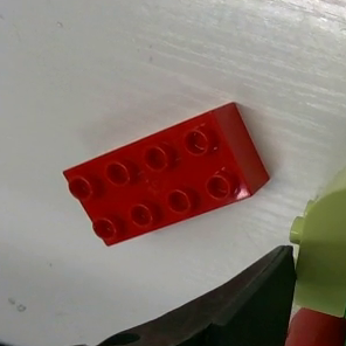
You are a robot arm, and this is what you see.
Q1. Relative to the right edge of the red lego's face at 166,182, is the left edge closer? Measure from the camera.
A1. no

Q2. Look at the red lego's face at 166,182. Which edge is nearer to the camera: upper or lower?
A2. the upper edge

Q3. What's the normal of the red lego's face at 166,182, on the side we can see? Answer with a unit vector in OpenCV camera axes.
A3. [-0.46, 0.29, -0.84]

